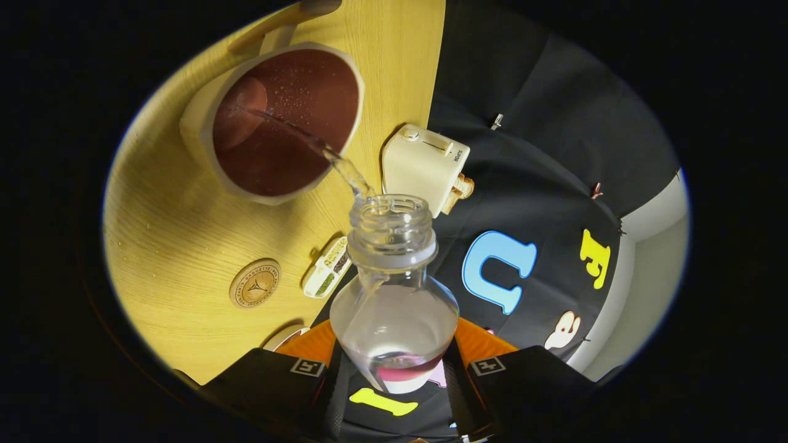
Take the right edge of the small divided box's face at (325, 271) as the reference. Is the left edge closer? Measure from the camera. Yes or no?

yes

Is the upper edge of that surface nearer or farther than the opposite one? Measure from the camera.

nearer

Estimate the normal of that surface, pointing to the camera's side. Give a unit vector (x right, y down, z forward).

[0.90, 0.32, -0.31]

